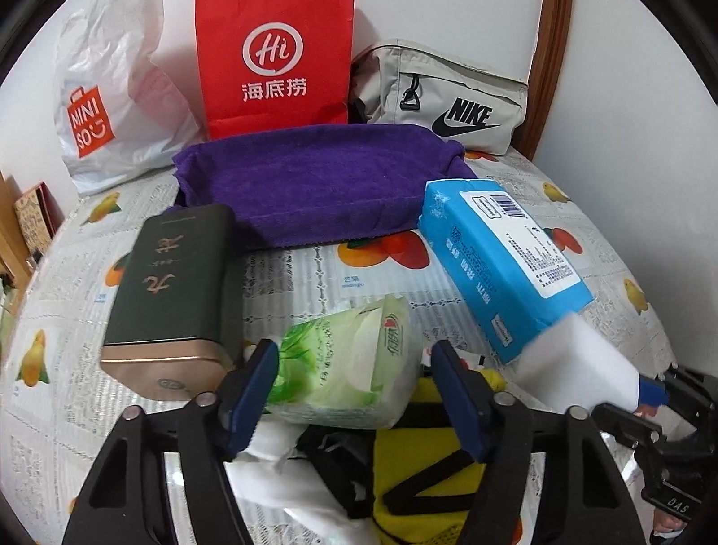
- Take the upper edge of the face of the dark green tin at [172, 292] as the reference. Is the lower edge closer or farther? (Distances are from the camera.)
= closer
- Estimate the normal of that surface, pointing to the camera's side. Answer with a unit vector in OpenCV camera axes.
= x=0.11, y=-0.65, z=-0.75
